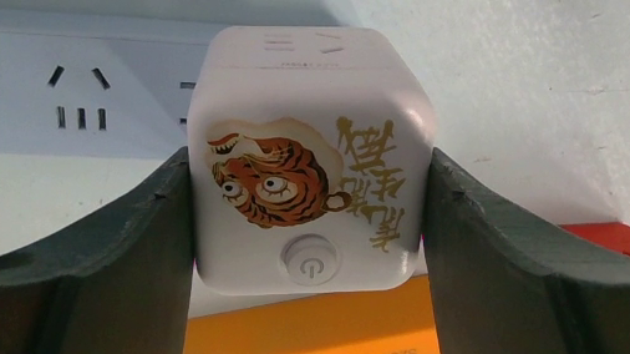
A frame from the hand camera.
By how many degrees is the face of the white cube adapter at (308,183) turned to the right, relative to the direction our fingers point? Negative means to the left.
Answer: 5
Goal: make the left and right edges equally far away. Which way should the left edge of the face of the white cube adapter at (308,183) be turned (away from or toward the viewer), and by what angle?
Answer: turn it away from the viewer by 3°
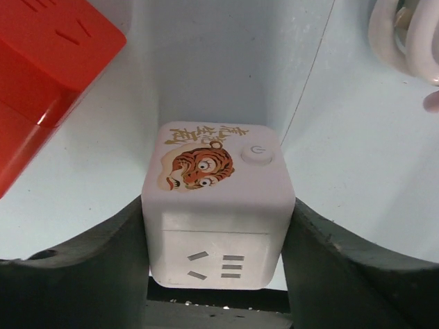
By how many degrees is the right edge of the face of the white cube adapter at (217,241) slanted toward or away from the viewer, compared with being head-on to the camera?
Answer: away by 1°
